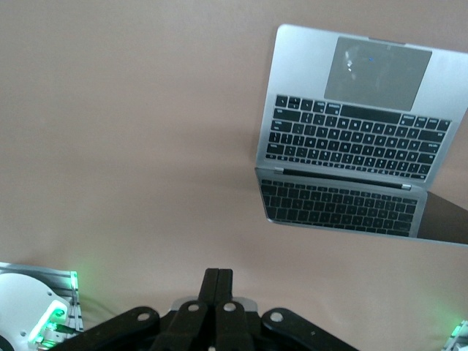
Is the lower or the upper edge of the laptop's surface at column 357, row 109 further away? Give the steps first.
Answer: Normal (right, down, forward): [-0.01, 0.39, -0.92]
Result: Lower
